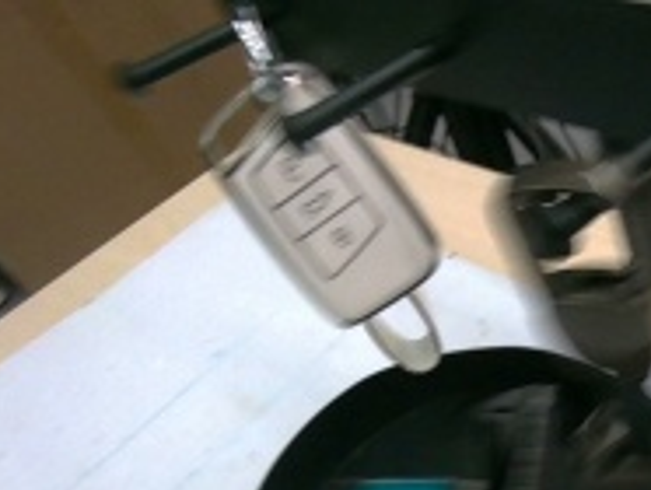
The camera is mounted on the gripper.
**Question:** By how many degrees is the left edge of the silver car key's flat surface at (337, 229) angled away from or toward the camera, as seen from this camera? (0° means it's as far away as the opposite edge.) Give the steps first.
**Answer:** Normal (right, down, forward): [0.04, 0.37, -0.93]
Result: 3 degrees toward the camera.

